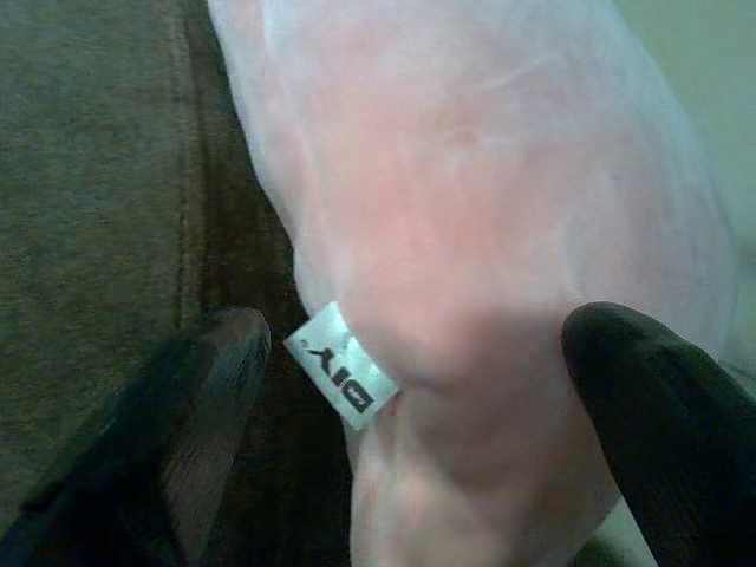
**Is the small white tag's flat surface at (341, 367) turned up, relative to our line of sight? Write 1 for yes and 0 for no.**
0

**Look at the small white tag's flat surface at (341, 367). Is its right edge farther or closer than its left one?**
closer

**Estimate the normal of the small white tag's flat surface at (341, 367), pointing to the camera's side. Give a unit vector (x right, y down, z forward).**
[-0.31, 0.10, -0.95]

